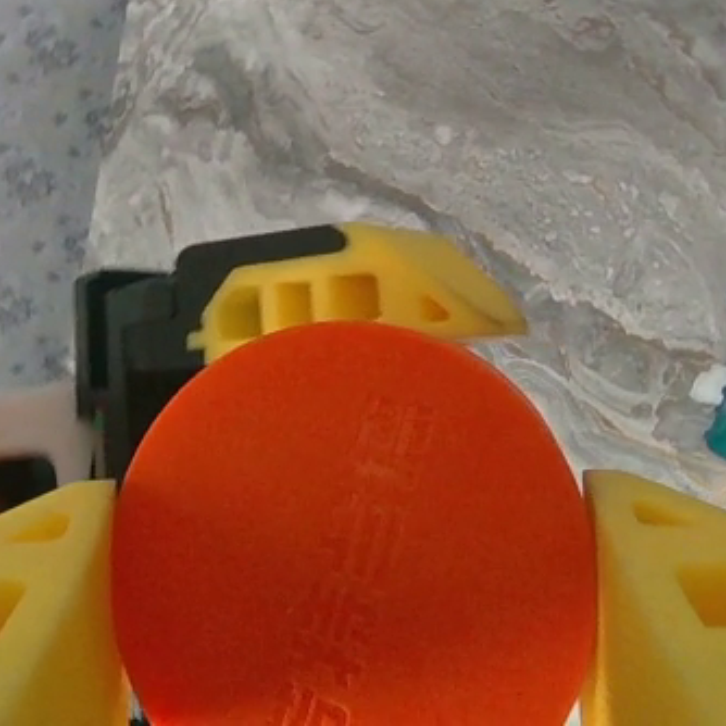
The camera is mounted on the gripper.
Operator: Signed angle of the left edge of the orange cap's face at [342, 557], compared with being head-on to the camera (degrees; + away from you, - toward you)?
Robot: 4
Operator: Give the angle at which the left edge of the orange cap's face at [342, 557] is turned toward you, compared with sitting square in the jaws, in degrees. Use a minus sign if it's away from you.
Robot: -3
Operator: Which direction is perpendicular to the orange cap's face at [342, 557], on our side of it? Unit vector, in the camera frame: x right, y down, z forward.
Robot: x=-0.04, y=0.01, z=-1.00
